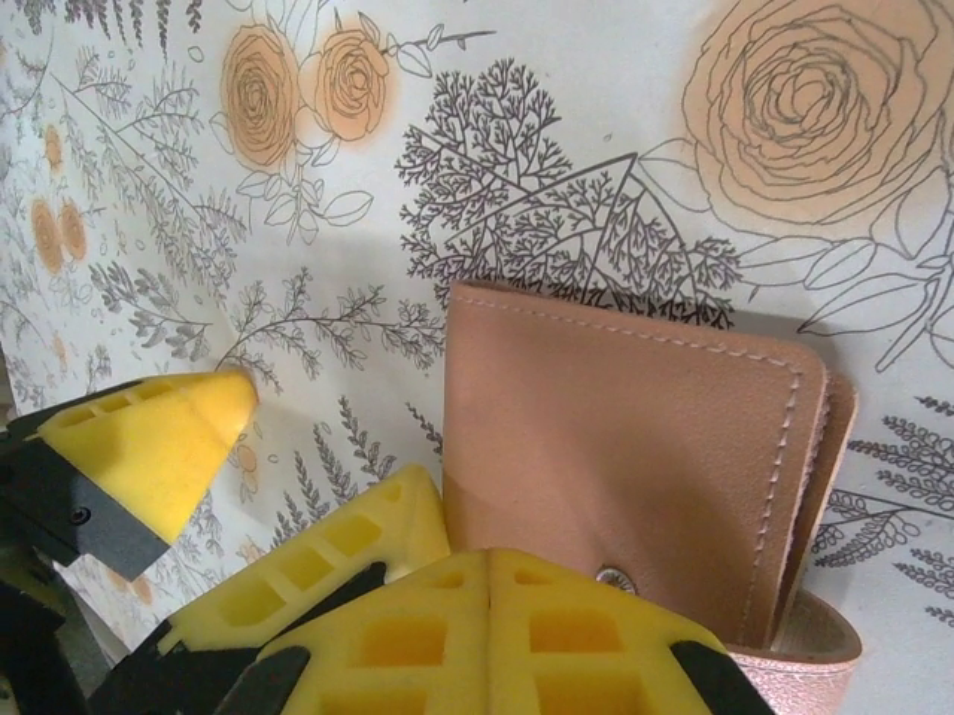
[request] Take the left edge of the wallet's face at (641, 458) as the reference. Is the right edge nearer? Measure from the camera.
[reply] Yes
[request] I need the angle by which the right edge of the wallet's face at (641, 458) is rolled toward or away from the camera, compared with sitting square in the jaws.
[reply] 39° toward the camera
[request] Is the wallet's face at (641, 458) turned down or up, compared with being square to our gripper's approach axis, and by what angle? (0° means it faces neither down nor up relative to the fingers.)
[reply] 12° up
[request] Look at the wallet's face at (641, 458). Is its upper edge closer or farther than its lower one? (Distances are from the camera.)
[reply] Closer
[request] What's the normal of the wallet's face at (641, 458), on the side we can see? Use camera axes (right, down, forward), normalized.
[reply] [-0.63, 0.19, -0.76]
